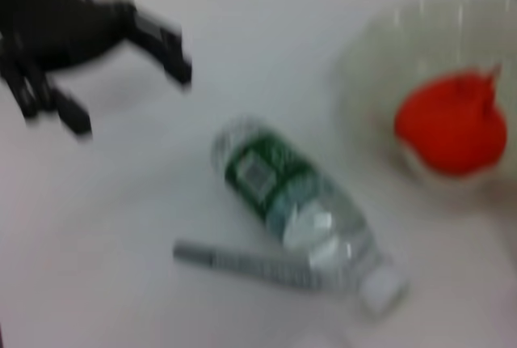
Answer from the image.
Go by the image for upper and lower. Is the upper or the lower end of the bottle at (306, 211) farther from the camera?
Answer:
the upper end
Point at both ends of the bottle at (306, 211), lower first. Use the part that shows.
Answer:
(393, 306) and (227, 125)
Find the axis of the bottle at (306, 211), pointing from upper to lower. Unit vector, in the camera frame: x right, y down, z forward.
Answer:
[0.61, 0.68, -0.40]
